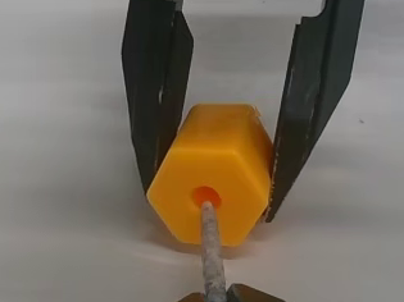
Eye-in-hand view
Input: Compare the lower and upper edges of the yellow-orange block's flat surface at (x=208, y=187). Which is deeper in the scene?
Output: the lower edge
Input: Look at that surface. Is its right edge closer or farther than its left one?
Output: closer
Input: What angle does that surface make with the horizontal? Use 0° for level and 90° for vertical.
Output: 84 degrees
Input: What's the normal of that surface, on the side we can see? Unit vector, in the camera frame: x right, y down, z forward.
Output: x=-0.16, y=0.44, z=-0.88
